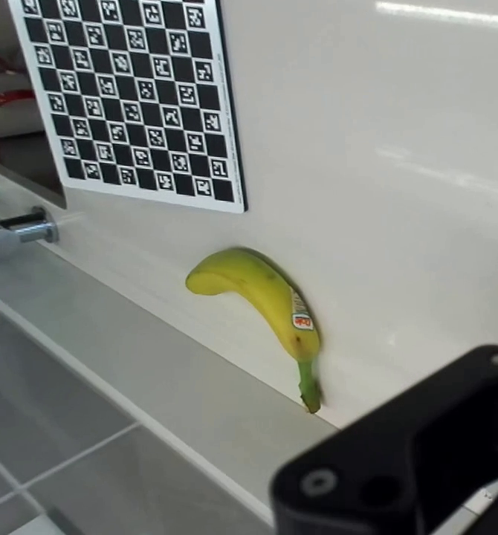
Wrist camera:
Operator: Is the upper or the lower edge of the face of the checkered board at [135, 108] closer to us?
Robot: The upper edge.
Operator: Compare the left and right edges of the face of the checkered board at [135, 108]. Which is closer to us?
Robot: The right edge.
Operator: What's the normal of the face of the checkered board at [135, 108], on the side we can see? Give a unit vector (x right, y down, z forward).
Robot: (-0.59, 0.38, -0.71)
